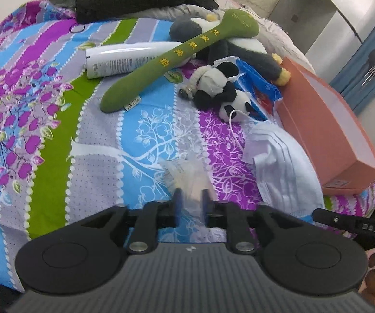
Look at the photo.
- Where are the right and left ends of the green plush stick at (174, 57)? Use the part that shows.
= (253, 15) and (102, 111)
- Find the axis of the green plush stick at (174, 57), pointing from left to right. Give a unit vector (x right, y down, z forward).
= x=0.64, y=-0.71, z=0.29
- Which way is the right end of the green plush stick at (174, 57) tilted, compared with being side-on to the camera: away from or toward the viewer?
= away from the viewer
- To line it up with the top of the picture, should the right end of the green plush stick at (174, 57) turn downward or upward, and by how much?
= turn it downward by 32 deg
